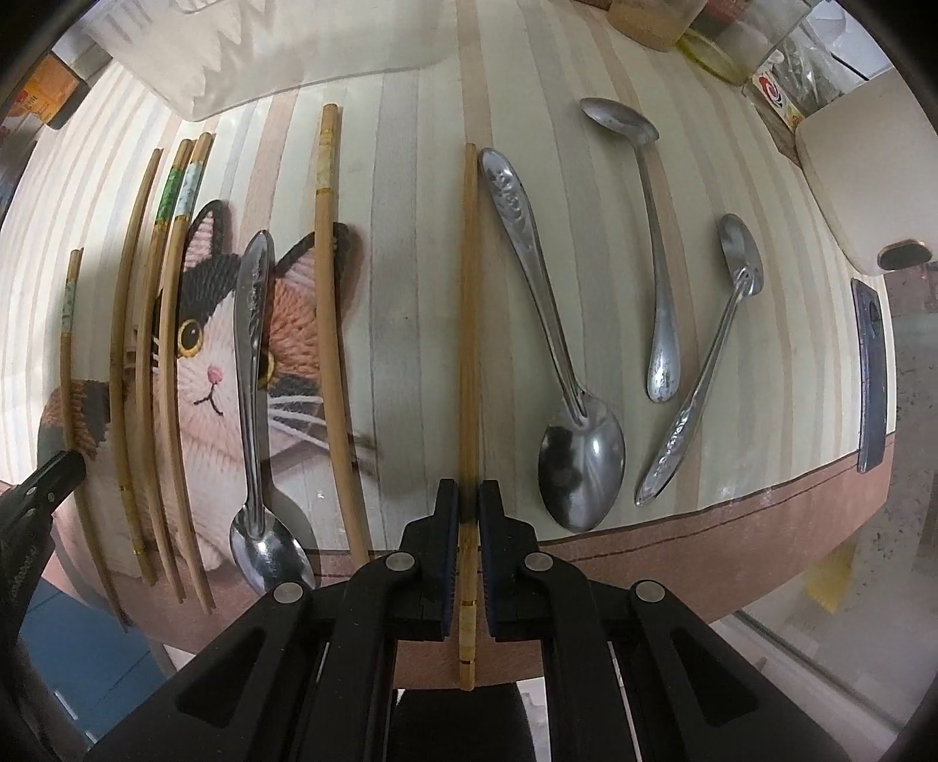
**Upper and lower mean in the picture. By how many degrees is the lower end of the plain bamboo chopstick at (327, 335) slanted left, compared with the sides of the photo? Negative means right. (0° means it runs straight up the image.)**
-4

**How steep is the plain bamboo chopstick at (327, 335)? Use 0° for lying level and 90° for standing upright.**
1°

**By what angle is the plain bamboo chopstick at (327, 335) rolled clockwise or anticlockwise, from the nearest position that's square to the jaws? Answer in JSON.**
{"direction": "anticlockwise", "degrees": 8}

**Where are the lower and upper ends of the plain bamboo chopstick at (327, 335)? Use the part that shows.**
(364, 566) and (329, 103)

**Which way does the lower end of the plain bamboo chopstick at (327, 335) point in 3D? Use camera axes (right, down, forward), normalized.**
x=0.13, y=0.99, z=-0.03

